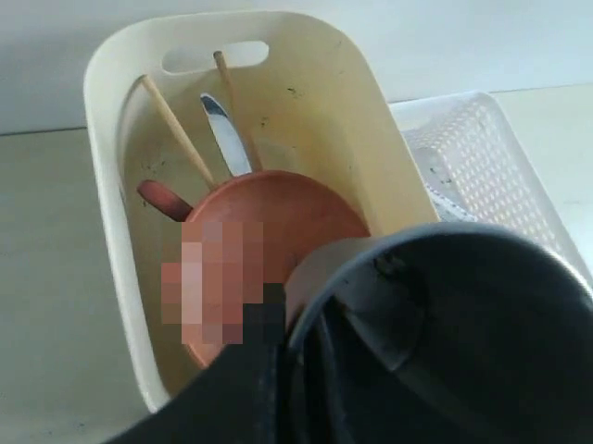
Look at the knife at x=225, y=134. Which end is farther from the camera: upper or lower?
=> the upper end
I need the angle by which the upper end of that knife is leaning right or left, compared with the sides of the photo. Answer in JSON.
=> {"direction": "left", "degrees": 24}
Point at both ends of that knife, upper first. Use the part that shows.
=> x=206, y=92 and x=243, y=175
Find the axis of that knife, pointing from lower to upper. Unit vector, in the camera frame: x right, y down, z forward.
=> [-0.41, -0.88, 0.24]
